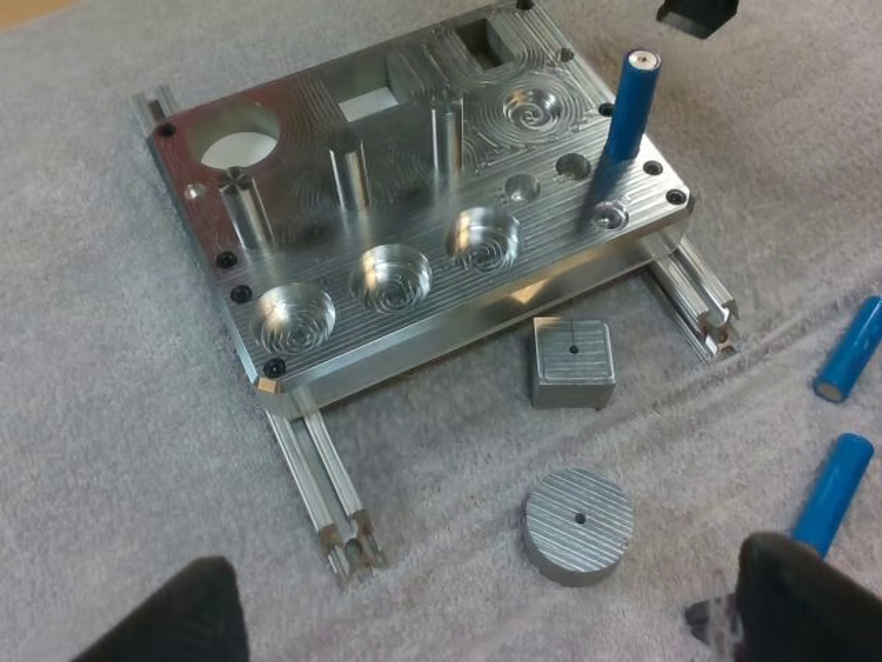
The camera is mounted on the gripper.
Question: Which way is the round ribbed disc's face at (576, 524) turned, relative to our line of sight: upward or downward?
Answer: Up.

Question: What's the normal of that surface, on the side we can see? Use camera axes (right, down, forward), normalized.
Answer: (-0.04, -0.50, -0.86)

